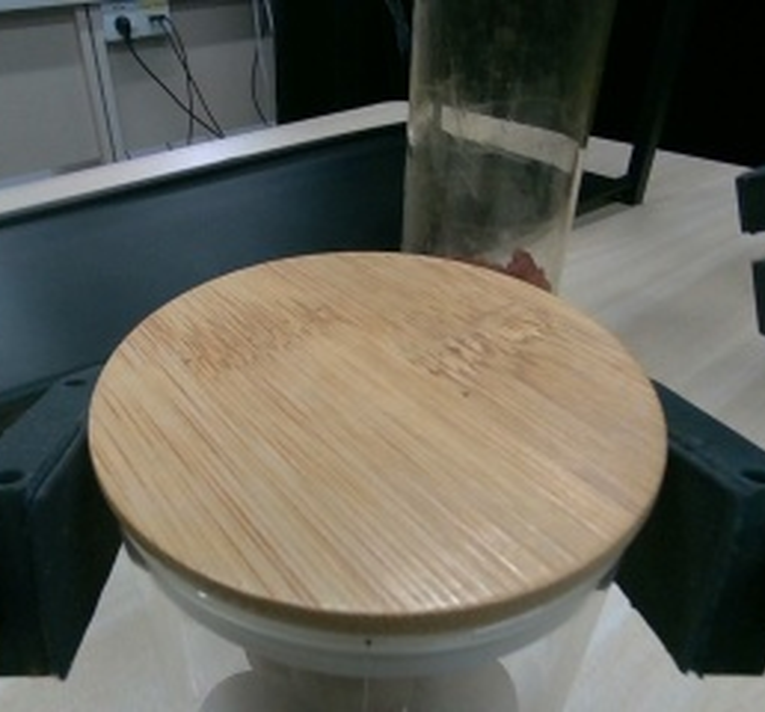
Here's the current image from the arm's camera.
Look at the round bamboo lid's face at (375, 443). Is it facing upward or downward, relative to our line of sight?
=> up
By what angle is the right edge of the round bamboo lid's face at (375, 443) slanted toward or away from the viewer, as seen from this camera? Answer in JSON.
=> {"direction": "away", "degrees": 3}
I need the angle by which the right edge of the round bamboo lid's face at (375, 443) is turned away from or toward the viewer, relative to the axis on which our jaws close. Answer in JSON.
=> {"direction": "toward", "degrees": 2}
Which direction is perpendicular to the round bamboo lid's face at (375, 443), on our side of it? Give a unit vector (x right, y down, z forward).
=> (0.04, -0.81, -0.58)
